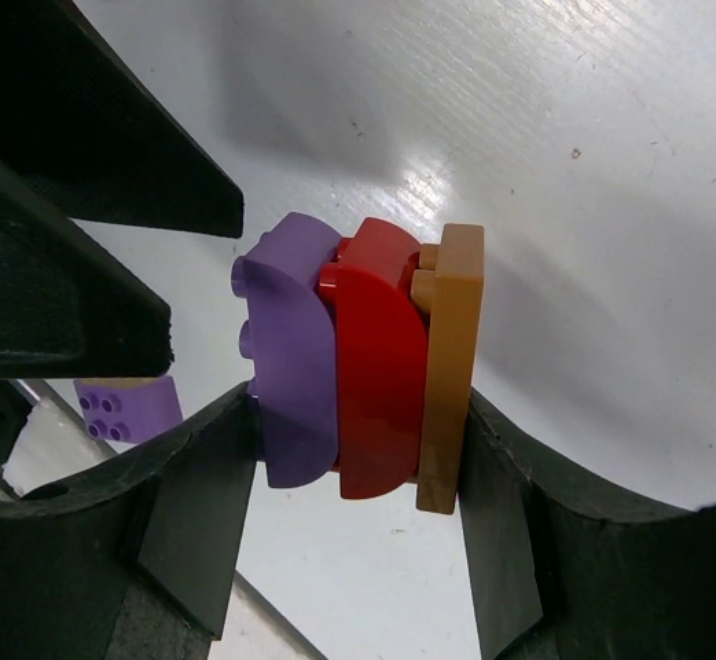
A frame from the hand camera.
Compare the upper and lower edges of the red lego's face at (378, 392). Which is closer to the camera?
The upper edge
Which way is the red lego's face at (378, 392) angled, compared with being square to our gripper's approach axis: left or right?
Left
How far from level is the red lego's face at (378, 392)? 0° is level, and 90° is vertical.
15 degrees
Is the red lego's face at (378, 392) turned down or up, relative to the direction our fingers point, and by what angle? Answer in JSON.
{"direction": "up", "degrees": 22}
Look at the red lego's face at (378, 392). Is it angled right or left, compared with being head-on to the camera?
Left
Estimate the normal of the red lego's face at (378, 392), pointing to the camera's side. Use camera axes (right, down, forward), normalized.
[-0.20, 0.47, -0.86]
